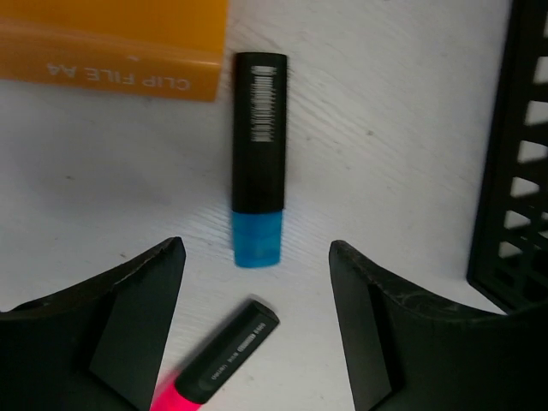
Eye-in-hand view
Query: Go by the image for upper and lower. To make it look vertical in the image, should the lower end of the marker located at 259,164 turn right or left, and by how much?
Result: Turn it right by 2 deg
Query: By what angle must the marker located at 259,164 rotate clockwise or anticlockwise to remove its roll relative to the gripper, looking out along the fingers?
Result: Turn it anticlockwise by 3 deg
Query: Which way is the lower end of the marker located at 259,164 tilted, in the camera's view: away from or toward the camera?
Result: Away from the camera
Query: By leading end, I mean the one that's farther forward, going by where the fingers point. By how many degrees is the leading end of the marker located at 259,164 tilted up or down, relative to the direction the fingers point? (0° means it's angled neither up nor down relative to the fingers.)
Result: Up by 59 deg
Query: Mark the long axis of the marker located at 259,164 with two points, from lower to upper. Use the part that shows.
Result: 256,267 and 262,53
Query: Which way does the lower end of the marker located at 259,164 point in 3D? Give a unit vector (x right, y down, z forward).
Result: x=-0.04, y=0.94, z=0.33
